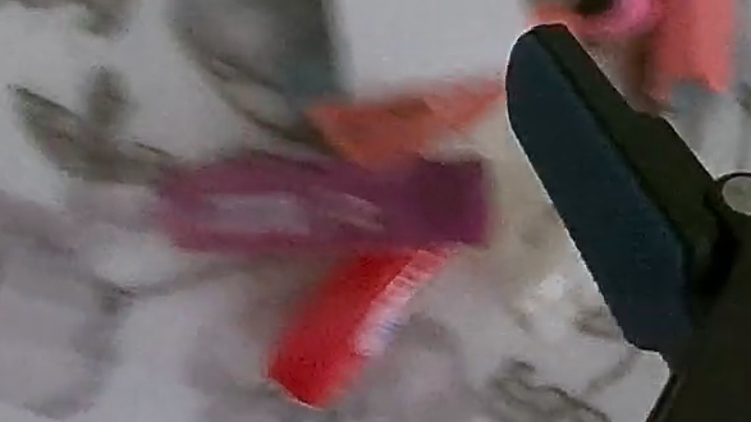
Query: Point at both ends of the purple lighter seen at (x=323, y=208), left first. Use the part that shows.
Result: (x=158, y=201) and (x=488, y=203)
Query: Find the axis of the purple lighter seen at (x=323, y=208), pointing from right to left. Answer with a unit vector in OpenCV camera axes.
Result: [-0.89, -0.01, 0.46]
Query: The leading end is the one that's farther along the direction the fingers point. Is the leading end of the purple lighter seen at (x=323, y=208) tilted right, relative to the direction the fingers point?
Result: no
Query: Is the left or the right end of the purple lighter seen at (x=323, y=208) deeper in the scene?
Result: the left end
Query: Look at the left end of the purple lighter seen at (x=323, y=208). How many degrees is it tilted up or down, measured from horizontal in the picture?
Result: 0°
